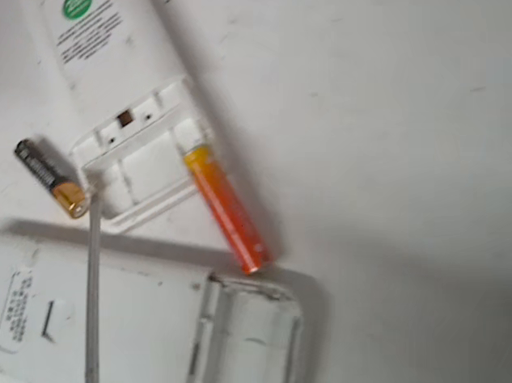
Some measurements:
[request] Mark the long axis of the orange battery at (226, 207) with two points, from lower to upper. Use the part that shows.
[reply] (260, 269) and (193, 147)
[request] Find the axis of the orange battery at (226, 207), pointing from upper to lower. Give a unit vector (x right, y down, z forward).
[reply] x=0.50, y=0.85, z=-0.15
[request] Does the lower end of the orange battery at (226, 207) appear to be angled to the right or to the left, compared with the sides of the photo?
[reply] Right.
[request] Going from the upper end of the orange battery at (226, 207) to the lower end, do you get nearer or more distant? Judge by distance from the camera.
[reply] Nearer.
